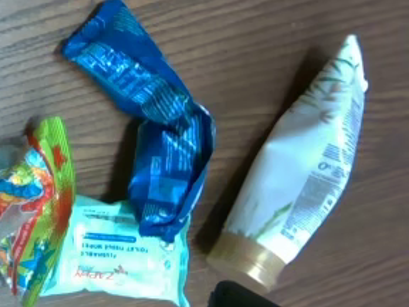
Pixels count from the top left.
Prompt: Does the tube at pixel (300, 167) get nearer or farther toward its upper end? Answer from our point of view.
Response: farther

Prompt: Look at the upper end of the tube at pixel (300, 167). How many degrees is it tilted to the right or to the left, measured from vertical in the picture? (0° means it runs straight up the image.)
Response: 28 deg right

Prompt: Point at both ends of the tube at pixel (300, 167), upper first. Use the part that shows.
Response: (368, 39) and (241, 281)

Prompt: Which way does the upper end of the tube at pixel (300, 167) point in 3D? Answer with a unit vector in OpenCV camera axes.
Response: x=0.42, y=-0.86, z=0.30

